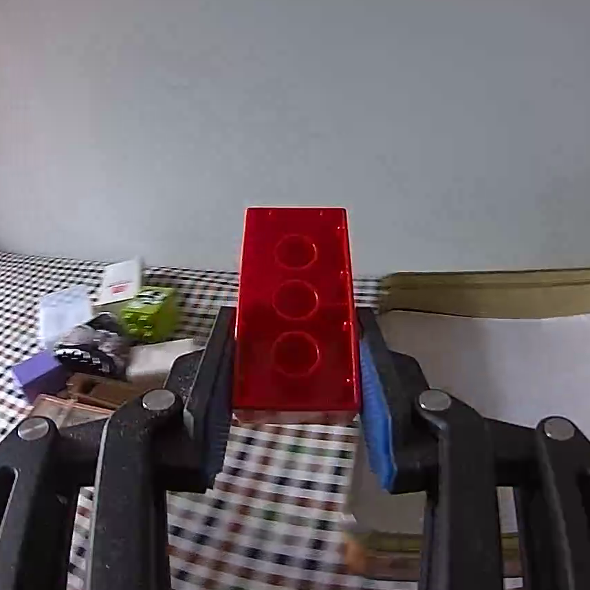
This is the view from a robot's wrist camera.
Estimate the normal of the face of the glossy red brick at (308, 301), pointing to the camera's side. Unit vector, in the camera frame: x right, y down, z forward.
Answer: [-0.01, -0.43, -0.90]
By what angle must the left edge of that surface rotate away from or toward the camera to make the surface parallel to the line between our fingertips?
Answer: turn it 2 degrees toward the camera
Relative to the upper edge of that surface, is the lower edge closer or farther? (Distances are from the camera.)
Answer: closer
